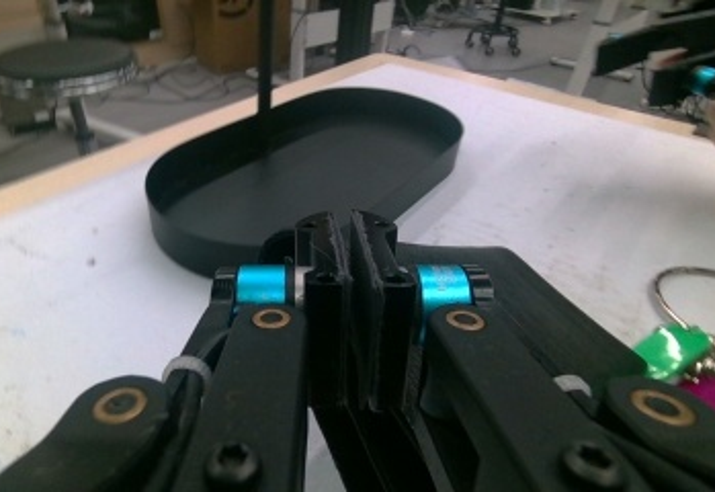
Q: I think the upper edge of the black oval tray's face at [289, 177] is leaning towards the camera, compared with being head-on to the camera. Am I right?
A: no
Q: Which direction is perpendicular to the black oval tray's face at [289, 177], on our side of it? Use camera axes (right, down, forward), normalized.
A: x=0.12, y=-0.78, z=-0.61
